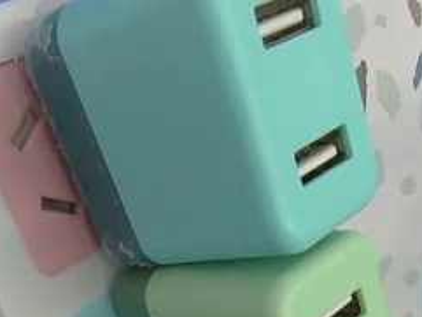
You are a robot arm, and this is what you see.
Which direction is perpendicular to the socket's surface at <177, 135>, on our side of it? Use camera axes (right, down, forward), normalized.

x=-0.58, y=0.34, z=-0.74

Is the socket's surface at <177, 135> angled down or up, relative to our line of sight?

Down.

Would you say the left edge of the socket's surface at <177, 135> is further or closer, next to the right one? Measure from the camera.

Further.

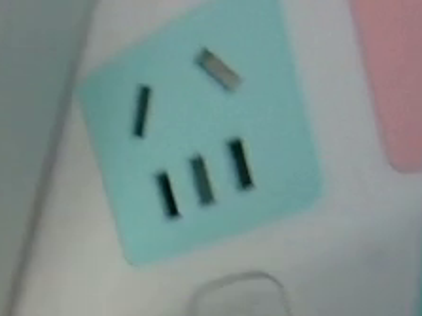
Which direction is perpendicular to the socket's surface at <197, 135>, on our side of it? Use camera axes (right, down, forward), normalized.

x=-0.48, y=0.04, z=-0.87

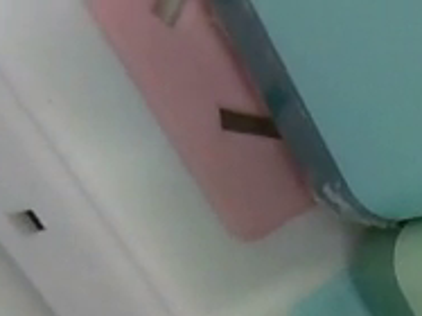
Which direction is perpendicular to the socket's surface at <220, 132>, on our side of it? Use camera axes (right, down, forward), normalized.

x=0.37, y=-0.17, z=-0.91

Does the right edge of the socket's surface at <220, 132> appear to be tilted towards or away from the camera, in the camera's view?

Away.

